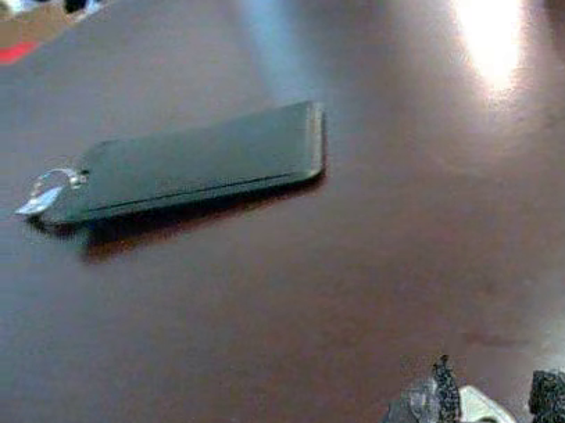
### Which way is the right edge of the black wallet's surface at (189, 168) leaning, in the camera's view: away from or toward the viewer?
toward the viewer

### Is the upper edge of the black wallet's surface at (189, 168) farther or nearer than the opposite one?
farther

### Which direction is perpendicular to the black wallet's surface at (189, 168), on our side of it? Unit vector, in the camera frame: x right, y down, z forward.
(-0.32, -0.78, -0.55)

